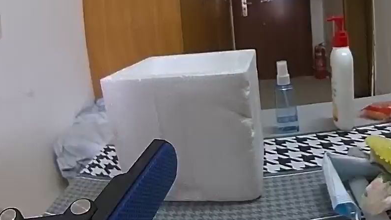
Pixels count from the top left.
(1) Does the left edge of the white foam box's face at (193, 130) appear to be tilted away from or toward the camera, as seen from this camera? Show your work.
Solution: Normal (right, down, forward): x=-0.22, y=0.33, z=-0.92
Result: away
